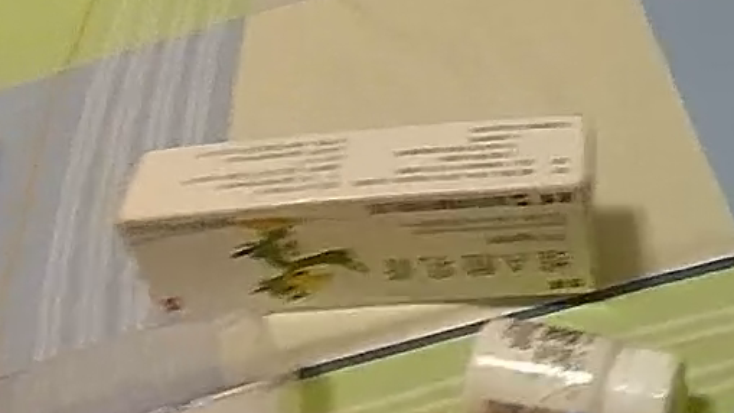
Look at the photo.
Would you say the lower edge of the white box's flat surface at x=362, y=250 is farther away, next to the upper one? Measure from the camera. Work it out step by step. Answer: Normal (right, down, forward): [-0.15, 0.66, -0.74]
Result: yep
